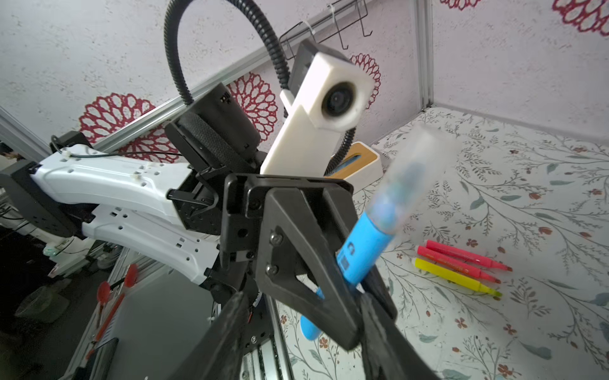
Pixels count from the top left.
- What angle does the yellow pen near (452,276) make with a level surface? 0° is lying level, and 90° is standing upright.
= 0°
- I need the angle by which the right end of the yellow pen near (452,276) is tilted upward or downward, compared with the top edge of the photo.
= Down by 21°
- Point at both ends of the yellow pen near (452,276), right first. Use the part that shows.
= (501,295) and (411,260)
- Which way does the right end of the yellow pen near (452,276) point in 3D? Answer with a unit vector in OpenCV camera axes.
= x=0.73, y=0.18, z=-0.66
